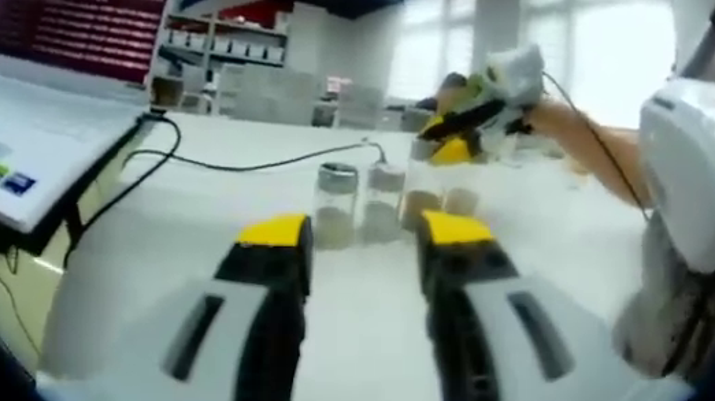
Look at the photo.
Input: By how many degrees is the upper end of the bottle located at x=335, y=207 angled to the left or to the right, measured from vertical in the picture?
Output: To the right by 6 degrees
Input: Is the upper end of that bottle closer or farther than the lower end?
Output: Closer
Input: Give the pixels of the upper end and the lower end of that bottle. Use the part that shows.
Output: x=340, y=164 and x=331, y=249
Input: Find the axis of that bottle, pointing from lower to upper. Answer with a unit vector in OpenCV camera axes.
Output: [0.11, -0.92, -0.37]
